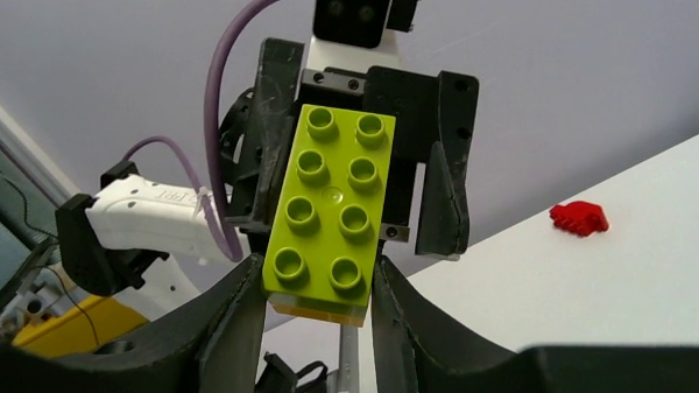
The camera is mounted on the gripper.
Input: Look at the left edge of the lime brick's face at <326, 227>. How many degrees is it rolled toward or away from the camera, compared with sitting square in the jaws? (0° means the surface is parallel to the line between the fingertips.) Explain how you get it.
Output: Normal (right, down, forward): [0.09, -0.43, -0.90]
Line between the fingertips: [1.00, 0.01, 0.02]
Result: 4 deg toward
